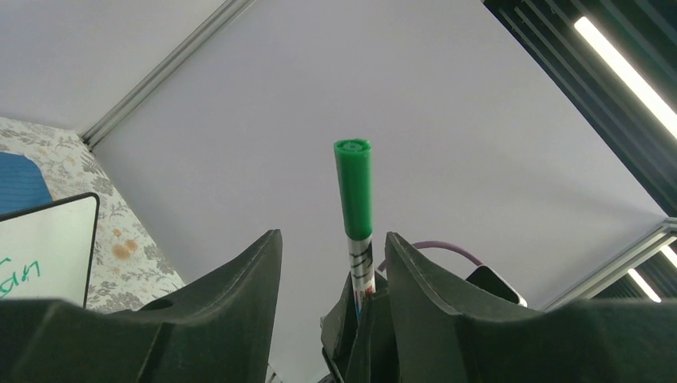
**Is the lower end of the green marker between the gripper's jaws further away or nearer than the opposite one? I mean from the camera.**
further away

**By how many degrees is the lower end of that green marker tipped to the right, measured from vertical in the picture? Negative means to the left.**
4

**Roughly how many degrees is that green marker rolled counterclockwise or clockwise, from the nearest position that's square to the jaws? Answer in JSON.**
{"direction": "CCW", "degrees": 5}

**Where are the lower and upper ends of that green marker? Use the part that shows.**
[365, 316] and [352, 139]

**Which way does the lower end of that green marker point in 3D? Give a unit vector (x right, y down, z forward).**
(0.09, 0.75, 0.66)

